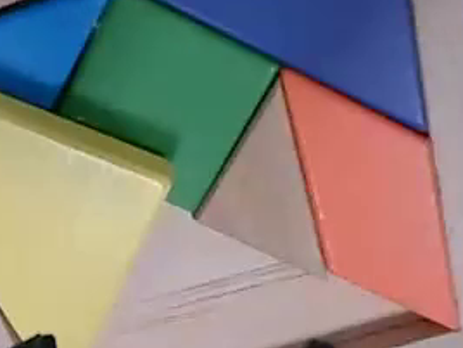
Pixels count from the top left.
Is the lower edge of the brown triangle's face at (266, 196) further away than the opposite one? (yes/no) yes
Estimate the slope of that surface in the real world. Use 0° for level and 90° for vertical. 4 degrees
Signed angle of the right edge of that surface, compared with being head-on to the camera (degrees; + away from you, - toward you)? 6
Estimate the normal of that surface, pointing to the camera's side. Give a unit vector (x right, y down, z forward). (0.06, 0.34, -0.94)
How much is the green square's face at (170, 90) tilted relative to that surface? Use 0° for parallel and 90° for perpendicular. 1 degree
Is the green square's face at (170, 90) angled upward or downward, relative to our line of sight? downward
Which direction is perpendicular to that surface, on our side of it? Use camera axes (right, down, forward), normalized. (0.05, 0.36, -0.93)
